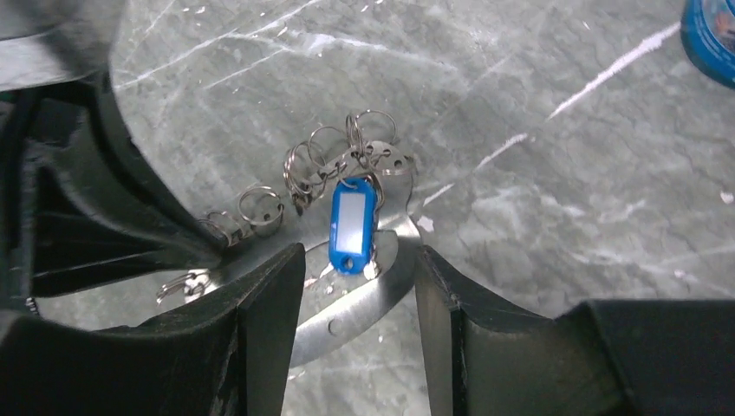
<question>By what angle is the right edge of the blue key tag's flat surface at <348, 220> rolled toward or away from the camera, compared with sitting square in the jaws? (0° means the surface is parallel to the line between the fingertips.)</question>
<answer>Toward the camera by 16°.</answer>
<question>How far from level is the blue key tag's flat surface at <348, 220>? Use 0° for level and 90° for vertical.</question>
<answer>1°.</answer>
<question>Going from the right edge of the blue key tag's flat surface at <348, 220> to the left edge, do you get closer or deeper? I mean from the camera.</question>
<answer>Deeper.</answer>
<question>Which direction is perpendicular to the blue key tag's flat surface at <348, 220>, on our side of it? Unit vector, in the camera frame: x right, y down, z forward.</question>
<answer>[-0.30, -0.13, -0.94]</answer>
